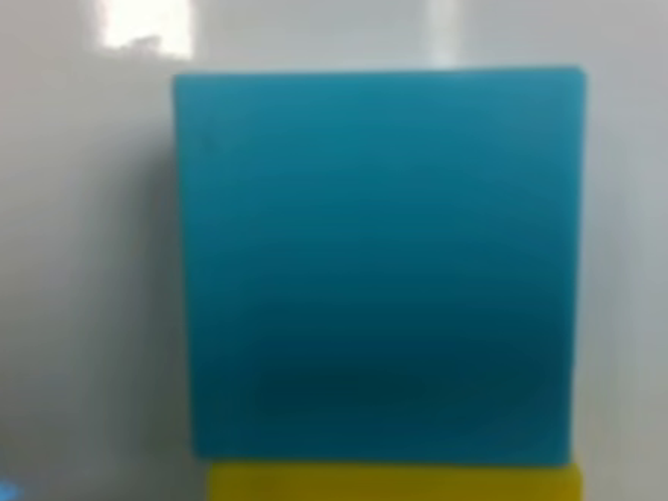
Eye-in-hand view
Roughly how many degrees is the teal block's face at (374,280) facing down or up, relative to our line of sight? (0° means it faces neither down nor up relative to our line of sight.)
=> 5 degrees down
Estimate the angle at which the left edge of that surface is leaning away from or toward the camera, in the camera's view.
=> 4 degrees away from the camera
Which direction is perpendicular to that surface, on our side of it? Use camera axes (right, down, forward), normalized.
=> (-0.11, 0.06, -0.99)
